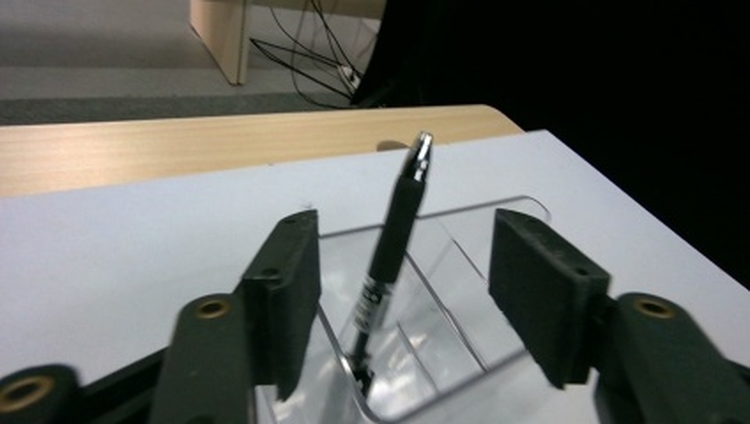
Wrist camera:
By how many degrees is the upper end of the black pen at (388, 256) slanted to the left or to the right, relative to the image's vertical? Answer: to the right by 18°
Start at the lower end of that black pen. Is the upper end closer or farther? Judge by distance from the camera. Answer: closer
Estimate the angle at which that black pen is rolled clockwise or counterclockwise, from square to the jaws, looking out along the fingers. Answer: clockwise by 16°
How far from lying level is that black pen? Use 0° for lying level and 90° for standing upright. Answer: 62°
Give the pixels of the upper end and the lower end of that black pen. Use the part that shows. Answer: (428, 133) and (346, 388)
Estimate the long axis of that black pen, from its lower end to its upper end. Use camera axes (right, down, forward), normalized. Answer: (0.28, -0.93, -0.23)
